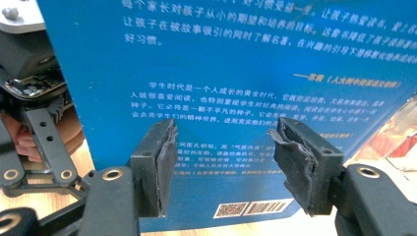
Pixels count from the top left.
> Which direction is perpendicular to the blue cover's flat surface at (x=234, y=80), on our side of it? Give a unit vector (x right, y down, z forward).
x=0.11, y=0.66, z=-0.75
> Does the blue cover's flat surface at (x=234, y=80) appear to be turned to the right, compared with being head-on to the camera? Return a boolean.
True
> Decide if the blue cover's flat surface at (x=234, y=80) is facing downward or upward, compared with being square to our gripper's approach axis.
Downward
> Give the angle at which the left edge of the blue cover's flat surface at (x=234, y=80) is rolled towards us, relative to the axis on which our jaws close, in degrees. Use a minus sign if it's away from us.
6
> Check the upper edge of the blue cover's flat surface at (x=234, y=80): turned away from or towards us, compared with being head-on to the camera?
Towards us
